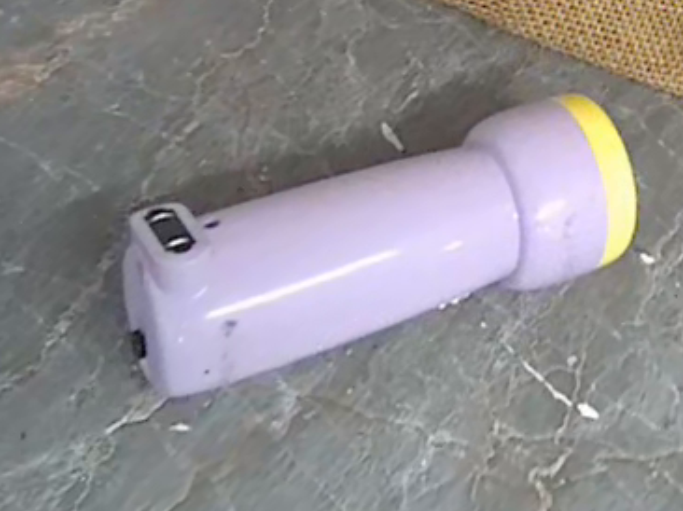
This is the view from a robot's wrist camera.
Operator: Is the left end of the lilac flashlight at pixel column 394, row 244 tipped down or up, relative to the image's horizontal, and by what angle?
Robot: 18° down
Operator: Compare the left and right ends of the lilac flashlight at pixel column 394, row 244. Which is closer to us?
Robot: left
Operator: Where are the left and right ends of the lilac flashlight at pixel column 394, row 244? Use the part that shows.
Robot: column 130, row 328 and column 630, row 169
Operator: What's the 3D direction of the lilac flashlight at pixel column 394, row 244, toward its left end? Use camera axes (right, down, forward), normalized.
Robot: [-0.92, 0.26, -0.29]
